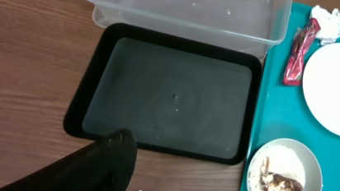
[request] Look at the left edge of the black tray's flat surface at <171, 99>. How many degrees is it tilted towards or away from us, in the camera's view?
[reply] 5° away
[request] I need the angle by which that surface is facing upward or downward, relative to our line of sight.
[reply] 10° up
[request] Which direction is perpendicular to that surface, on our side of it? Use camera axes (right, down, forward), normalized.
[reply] [-0.09, -0.19, -0.98]
